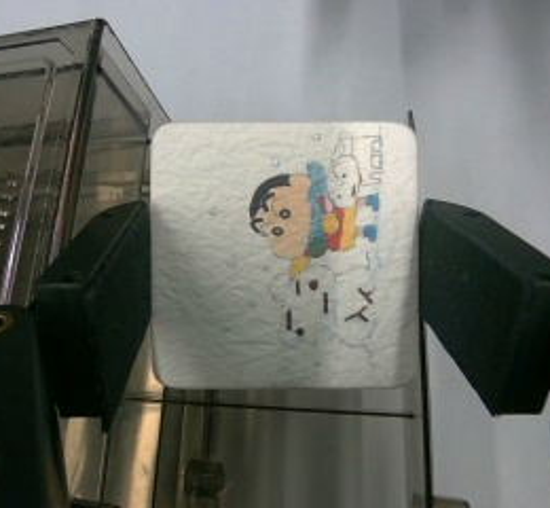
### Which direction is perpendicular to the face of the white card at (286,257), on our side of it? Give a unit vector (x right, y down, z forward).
(0.00, 0.01, -1.00)

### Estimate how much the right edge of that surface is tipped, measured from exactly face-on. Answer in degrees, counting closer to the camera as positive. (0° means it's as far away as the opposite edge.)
-1

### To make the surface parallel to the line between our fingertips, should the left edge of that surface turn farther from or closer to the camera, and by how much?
turn it closer to the camera by 3°

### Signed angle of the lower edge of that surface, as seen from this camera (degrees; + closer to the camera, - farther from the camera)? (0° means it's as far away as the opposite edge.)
-1

